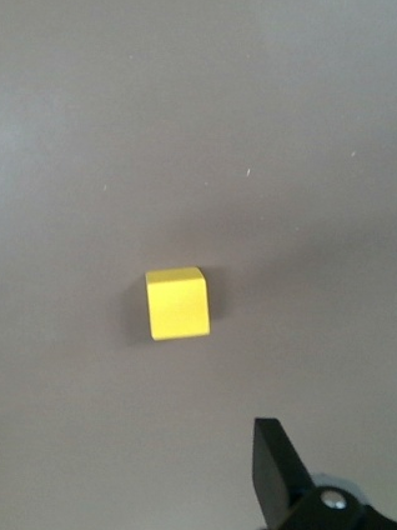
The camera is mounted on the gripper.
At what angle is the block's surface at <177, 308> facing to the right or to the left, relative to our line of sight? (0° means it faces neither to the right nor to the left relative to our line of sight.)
To the right by 5°.
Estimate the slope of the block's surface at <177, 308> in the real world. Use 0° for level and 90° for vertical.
1°.
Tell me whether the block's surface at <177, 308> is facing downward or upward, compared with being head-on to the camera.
Downward.
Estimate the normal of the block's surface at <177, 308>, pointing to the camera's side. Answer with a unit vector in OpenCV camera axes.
x=0.13, y=0.18, z=-0.97
